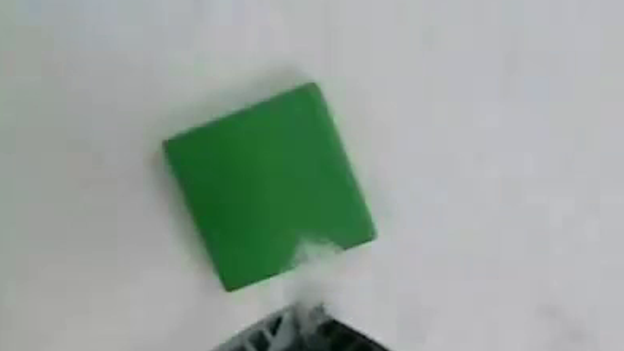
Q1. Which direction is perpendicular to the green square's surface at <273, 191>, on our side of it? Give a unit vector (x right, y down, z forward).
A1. [-0.08, 0.11, -0.99]

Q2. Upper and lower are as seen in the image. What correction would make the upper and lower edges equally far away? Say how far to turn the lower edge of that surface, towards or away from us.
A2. turn it 8 deg towards us

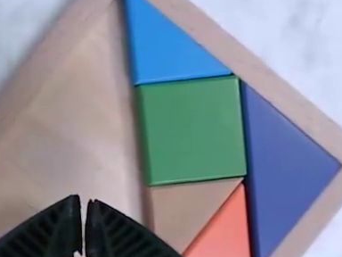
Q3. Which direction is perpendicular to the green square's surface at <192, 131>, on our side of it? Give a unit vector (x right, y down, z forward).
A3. [0.21, -0.05, -0.98]

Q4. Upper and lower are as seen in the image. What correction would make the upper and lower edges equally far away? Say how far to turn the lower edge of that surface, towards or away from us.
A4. turn it 2 deg away from us

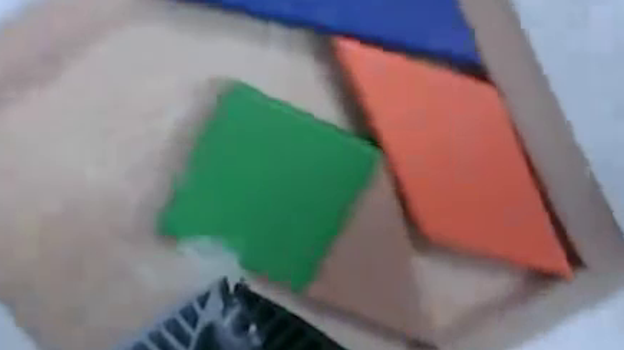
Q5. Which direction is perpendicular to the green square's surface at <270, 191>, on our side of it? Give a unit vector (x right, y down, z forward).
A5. [0.07, 0.25, -0.97]

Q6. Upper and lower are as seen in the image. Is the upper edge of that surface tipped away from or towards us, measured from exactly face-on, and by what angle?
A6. 16 deg towards

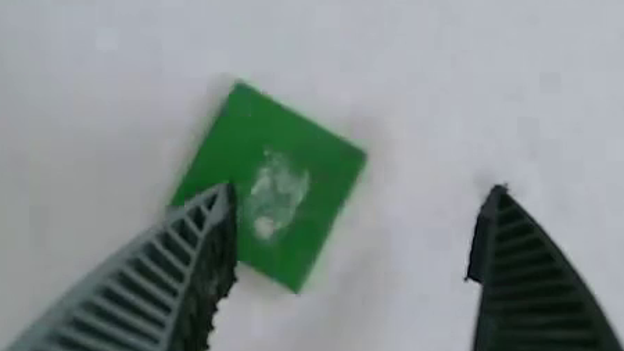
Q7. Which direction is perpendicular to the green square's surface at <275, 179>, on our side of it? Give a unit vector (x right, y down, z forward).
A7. [0.03, -0.03, -1.00]

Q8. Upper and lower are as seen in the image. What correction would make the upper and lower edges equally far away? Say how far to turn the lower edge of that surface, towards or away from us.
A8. turn it 2 deg away from us

